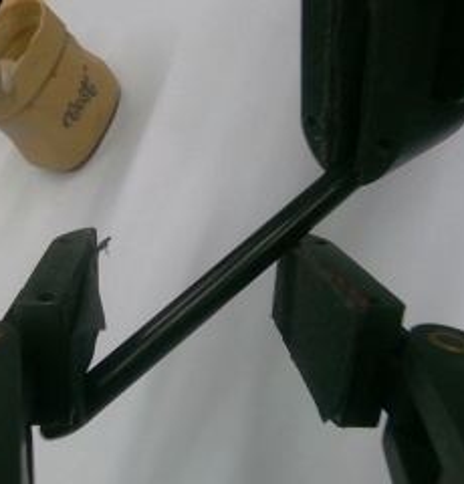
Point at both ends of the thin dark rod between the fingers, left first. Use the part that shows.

x=78, y=408 and x=351, y=171

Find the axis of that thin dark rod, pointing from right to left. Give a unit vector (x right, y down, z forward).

[-0.74, 0.66, -0.14]

